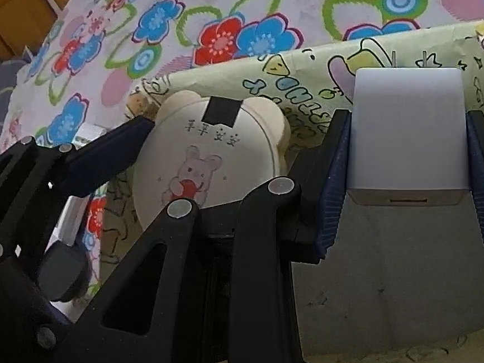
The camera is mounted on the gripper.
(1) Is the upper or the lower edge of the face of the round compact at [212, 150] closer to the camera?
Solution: Lower.
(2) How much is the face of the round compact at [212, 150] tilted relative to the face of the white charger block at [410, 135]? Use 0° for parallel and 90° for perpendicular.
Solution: 2 deg.
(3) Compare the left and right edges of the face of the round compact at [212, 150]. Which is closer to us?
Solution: Right.
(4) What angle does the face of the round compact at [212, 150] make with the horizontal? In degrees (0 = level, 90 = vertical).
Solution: 6 deg.
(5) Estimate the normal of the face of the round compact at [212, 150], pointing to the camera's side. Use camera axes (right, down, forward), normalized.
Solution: (-0.44, -0.26, -0.86)
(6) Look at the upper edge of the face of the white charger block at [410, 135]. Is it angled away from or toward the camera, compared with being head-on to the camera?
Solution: Away.
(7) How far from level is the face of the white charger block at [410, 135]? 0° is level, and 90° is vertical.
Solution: 8 deg.
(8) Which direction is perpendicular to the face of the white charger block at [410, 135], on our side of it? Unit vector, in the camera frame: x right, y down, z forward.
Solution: (-0.44, -0.23, -0.87)
